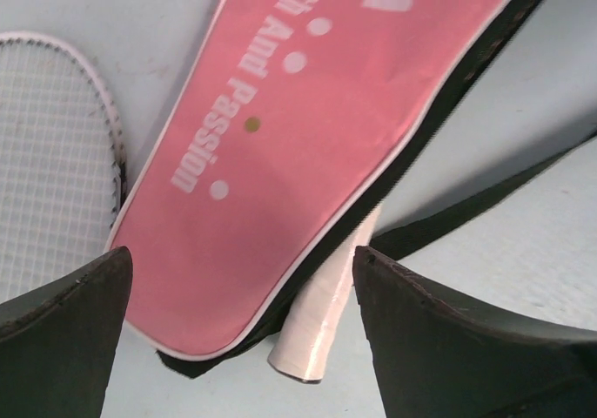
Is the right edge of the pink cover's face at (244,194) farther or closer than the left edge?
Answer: Closer.
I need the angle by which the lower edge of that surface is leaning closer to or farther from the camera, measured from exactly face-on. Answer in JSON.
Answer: {"direction": "closer", "degrees": 6}
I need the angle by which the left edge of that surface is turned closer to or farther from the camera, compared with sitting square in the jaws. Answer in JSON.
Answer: {"direction": "farther", "degrees": 18}
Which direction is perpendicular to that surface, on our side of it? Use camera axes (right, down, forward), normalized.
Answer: (-0.18, -0.06, -0.98)
